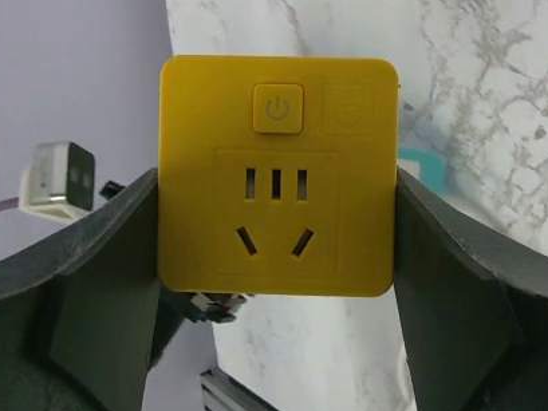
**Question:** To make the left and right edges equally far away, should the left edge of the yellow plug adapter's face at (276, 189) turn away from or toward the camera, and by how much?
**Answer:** Turn it toward the camera by 3°

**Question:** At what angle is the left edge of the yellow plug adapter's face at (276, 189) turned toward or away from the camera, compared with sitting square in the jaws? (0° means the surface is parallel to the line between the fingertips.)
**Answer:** Away by 2°

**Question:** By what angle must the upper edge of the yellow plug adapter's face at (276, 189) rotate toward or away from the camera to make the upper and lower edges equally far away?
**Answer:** Turn it away from the camera by 5°

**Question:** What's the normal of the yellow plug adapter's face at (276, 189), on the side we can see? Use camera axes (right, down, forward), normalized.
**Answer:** x=-0.06, y=0.12, z=-0.99

